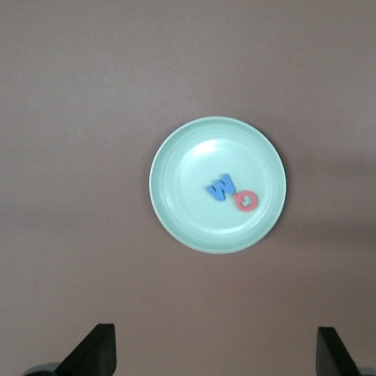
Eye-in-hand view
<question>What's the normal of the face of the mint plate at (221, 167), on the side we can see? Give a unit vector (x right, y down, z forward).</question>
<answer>(-0.19, 0.15, -0.97)</answer>
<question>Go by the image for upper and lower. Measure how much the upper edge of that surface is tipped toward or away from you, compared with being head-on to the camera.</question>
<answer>5 degrees toward me</answer>
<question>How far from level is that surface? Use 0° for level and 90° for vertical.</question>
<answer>1 degree</answer>
